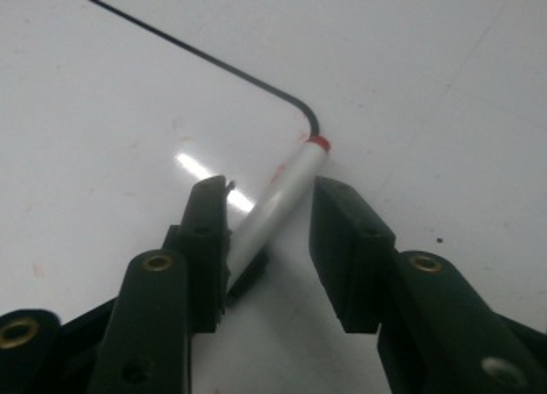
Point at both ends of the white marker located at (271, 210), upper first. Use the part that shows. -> (324, 138) and (219, 281)
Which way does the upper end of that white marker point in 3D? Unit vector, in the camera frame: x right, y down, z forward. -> [0.53, -0.70, 0.48]
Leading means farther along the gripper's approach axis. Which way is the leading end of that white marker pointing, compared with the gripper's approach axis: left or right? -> right
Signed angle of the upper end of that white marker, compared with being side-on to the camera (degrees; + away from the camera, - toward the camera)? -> 28
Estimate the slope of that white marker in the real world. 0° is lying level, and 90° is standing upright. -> 2 deg
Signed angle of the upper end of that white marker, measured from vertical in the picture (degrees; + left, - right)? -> -36
